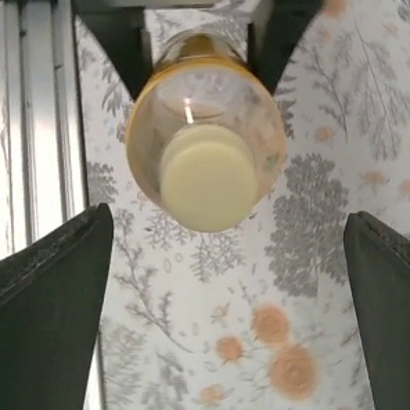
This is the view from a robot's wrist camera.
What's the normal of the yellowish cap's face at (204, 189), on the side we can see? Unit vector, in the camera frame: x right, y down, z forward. x=0.01, y=0.40, z=-0.92
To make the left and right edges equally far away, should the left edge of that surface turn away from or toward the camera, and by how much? Turn it away from the camera by 1 degree.
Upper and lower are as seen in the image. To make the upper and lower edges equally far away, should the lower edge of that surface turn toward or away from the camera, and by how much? Turn it toward the camera by 22 degrees.
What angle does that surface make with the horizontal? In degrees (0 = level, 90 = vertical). 38 degrees.
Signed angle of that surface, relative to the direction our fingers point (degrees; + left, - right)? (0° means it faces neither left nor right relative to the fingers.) -5
